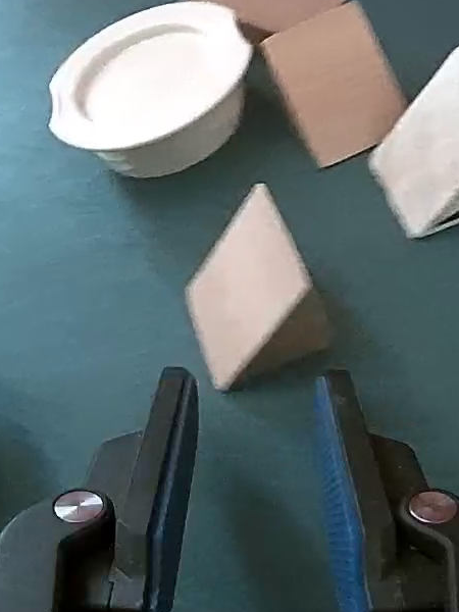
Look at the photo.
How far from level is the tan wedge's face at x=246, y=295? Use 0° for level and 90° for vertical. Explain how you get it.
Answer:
Normal (right, down, forward): [-0.80, -0.07, -0.59]
Up: [-0.28, -0.48, -0.83]
Result: 41°
